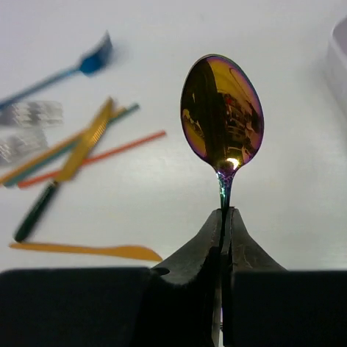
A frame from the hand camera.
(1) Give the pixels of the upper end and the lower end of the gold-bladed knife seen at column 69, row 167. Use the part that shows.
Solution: column 116, row 102 and column 15, row 240
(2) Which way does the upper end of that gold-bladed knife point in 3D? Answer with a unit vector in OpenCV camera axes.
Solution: [0.60, -0.76, -0.24]
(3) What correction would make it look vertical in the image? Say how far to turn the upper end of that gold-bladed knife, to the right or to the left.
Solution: turn it to the left by 36°
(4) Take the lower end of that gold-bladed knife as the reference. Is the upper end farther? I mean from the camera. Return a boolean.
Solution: false
